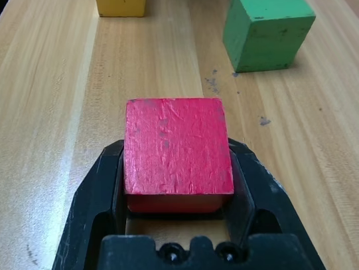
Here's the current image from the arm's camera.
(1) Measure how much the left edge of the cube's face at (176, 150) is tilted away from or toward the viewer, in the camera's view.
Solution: 5° toward
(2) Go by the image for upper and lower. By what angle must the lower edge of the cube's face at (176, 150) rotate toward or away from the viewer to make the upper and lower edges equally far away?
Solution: Turn it 18° away from the viewer
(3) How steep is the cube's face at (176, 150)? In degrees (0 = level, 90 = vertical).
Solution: 13°
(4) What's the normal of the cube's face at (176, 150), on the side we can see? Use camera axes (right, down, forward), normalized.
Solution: [0.09, -0.36, -0.93]
